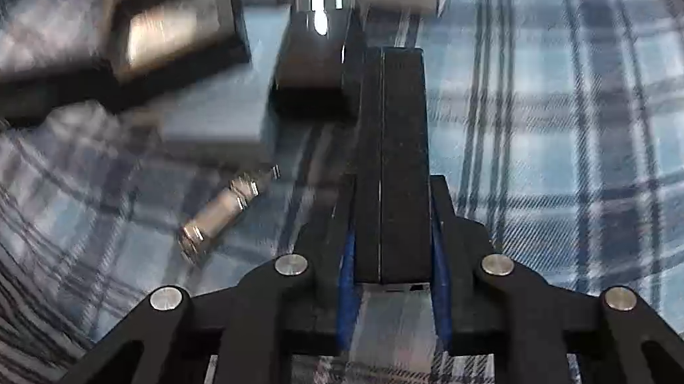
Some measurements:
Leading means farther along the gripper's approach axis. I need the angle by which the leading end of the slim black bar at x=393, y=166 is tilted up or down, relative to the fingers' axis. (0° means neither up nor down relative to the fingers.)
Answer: Up by 43 deg.
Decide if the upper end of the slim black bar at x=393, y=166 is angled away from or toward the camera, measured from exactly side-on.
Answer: Away.
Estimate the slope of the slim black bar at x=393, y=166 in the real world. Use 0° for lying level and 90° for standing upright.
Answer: 3 deg.
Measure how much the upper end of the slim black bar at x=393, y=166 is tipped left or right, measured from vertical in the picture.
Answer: Right by 2 deg.
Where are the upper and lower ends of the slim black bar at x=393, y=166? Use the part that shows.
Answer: x=397, y=47 and x=388, y=285
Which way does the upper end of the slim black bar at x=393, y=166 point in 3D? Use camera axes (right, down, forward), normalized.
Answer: [0.09, -0.96, 0.27]
